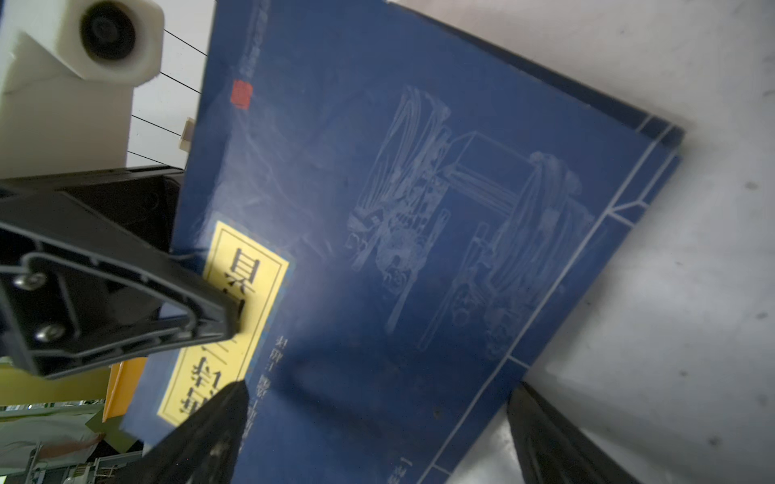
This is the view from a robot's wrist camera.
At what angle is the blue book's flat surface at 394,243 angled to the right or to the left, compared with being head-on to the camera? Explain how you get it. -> Normal (right, down, forward): (-0.15, 0.21, -0.97)
Result: To the left by 8°
